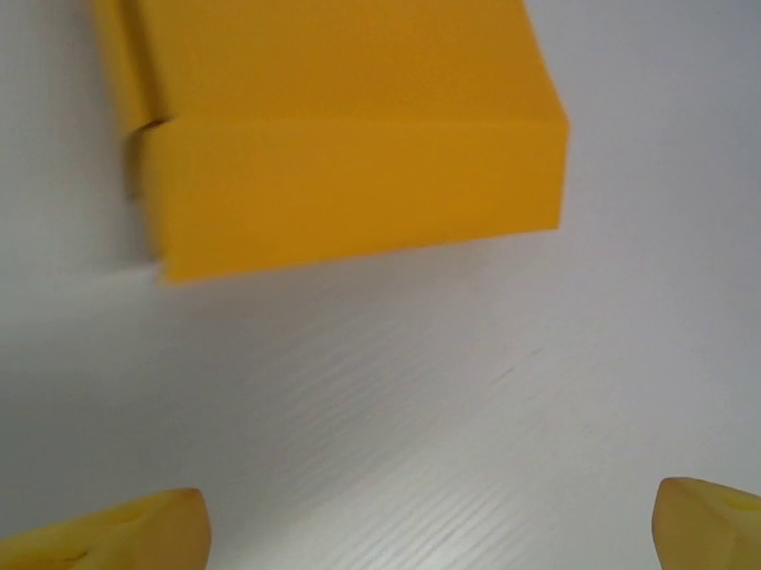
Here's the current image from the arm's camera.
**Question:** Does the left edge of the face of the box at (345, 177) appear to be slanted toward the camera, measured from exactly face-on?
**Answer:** Yes

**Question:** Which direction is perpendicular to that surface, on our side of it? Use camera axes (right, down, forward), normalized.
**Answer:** [0.49, 0.29, -0.82]

